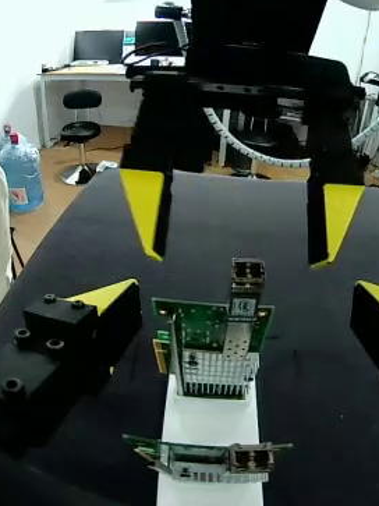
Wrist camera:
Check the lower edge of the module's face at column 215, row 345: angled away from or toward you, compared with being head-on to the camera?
Away
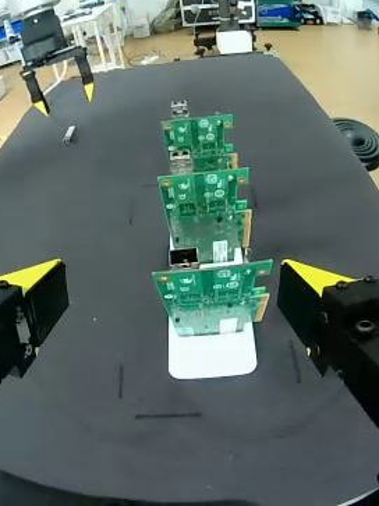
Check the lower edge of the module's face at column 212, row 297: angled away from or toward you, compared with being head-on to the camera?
Away
